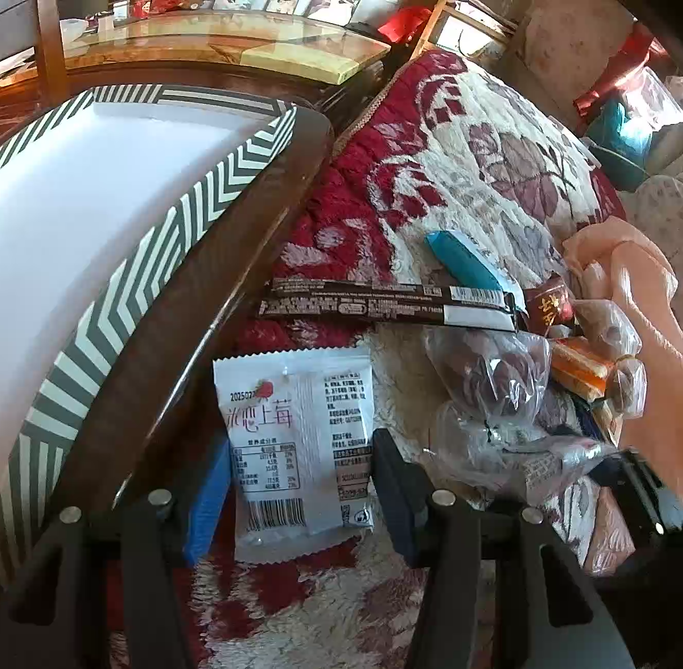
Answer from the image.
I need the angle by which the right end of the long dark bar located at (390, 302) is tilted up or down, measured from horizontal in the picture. 3 degrees down
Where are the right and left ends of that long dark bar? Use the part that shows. (519, 313) and (258, 298)
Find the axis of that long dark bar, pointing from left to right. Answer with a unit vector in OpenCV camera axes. x=1.00, y=0.05, z=-0.09
